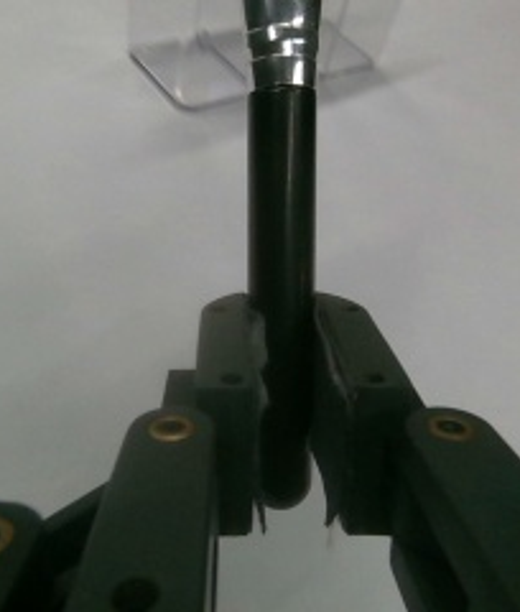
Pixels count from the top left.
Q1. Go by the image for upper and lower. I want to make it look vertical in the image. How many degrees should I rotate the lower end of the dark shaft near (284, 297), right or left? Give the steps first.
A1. Ends: lower (294, 506); upper (274, 87)
Result: Turn it left by 3 degrees

